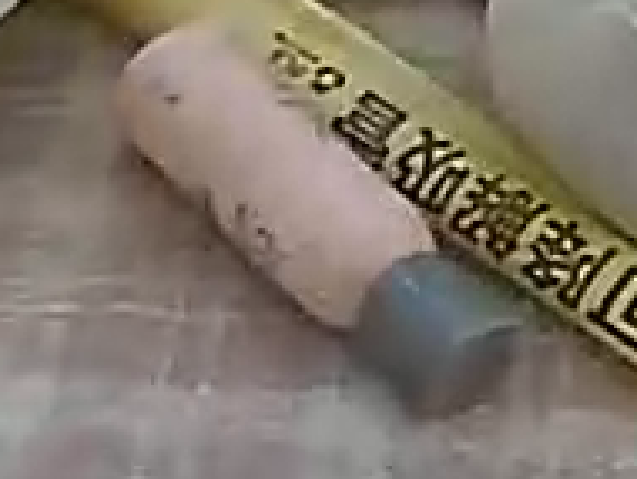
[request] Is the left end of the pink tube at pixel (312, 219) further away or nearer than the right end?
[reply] Further away.
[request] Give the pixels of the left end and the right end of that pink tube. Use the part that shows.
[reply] (134, 53) and (489, 387)
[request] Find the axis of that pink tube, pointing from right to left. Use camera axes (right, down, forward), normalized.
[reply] (-0.63, -0.61, 0.48)
